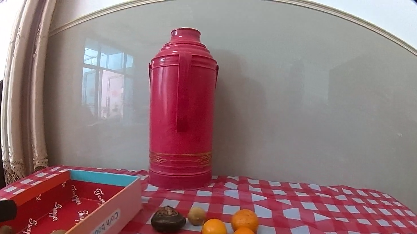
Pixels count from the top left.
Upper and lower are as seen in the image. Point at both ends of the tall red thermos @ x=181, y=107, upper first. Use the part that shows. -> x=184, y=27 and x=180, y=189
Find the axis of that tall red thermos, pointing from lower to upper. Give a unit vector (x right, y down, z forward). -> (0.04, -1.00, -0.04)
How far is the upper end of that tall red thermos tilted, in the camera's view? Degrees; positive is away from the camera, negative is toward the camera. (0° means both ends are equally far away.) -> 0
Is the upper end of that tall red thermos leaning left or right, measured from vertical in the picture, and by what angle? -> 2 degrees right
